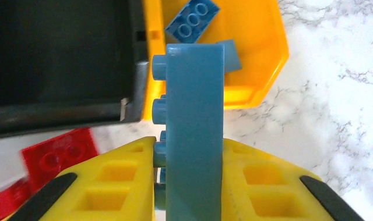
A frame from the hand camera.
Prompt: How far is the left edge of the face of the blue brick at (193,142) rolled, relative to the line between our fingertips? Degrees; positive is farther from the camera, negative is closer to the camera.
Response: 2

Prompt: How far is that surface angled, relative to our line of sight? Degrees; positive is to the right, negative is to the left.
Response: -1

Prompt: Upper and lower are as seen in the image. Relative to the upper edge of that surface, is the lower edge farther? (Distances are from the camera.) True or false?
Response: true

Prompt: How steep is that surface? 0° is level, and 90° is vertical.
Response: 28 degrees

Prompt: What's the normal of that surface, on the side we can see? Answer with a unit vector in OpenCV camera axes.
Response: (-0.05, 0.17, -0.98)

